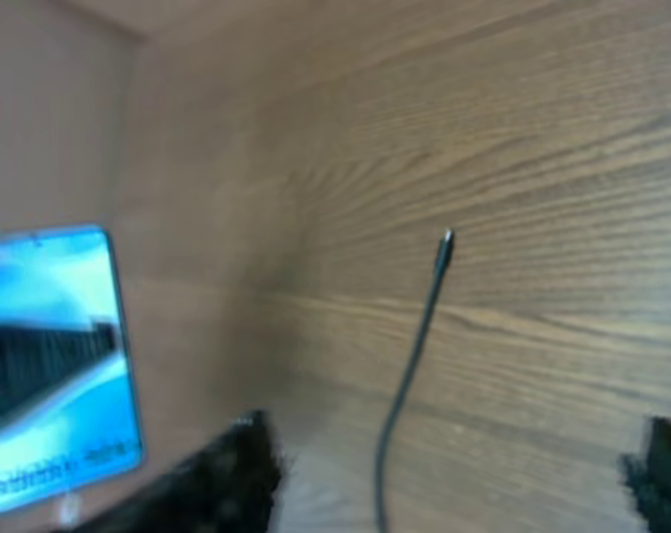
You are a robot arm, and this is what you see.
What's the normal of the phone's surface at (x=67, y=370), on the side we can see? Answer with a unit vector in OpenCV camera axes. [0.13, -0.34, -0.93]
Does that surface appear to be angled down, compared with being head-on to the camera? no
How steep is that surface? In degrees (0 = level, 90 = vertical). 59 degrees
